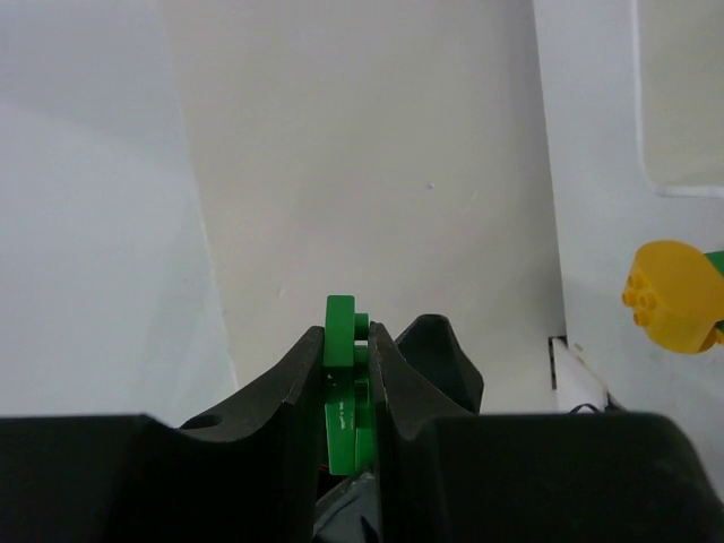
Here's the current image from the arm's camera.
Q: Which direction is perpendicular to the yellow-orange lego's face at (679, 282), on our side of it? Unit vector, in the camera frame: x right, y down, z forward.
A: (-0.21, -0.67, -0.71)
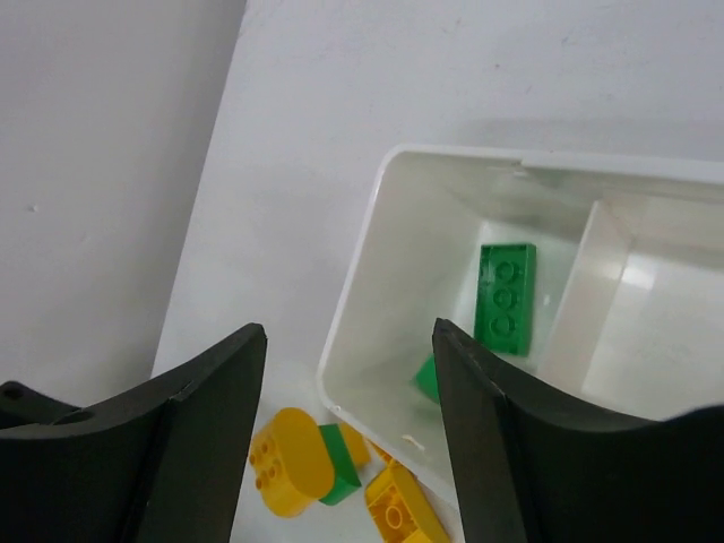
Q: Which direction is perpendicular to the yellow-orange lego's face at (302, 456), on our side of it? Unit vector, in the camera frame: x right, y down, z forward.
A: (0.61, -0.65, -0.45)
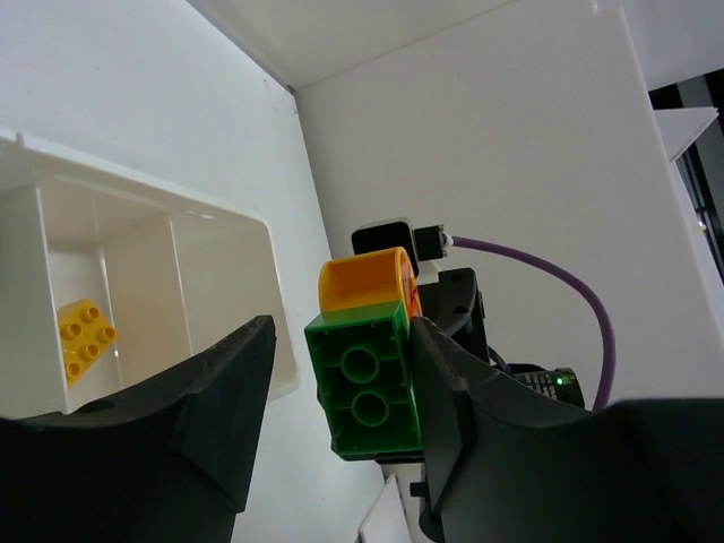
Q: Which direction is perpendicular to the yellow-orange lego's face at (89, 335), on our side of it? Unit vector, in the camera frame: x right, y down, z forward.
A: (0.94, -0.23, -0.24)
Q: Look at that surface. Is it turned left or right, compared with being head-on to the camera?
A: right
